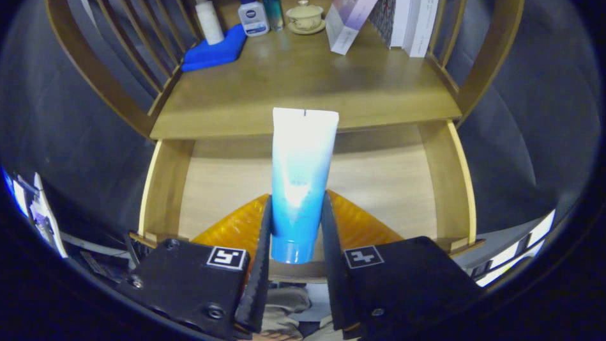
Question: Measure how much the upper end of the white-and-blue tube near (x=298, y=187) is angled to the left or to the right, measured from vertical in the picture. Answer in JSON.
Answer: {"direction": "right", "degrees": 5}

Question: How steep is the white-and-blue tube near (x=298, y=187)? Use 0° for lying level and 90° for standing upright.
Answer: 34°.

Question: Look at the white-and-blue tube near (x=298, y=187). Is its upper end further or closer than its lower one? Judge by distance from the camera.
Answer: Closer.

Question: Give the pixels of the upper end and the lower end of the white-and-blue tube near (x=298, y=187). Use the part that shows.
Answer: (x=304, y=109) and (x=291, y=263)

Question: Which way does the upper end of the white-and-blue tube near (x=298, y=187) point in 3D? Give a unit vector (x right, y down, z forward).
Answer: [0.07, -0.95, -0.29]

